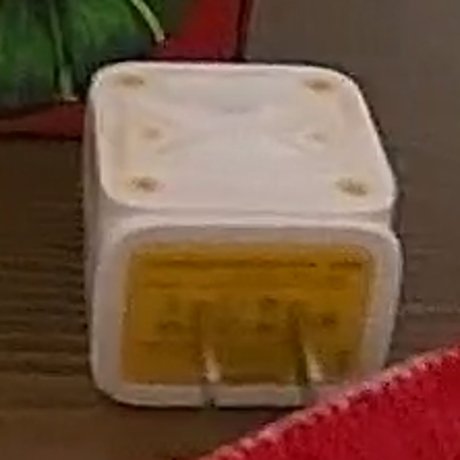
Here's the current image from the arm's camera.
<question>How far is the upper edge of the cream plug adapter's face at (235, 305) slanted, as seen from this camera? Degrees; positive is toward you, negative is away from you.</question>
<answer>36</answer>
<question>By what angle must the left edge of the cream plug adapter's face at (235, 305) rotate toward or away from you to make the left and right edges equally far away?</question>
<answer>turn it 6 deg away from me</answer>
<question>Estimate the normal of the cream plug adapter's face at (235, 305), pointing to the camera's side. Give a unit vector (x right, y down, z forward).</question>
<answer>(0.09, 0.55, -0.83)</answer>
